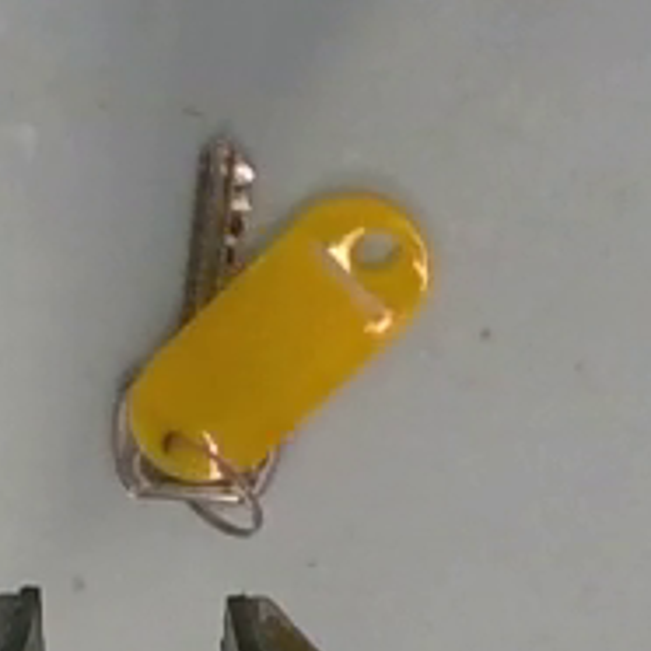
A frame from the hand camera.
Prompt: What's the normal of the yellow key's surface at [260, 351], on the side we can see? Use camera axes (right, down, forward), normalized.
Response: [0.12, 0.28, -0.95]

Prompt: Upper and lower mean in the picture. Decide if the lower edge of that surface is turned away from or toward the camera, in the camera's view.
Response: Away from the camera

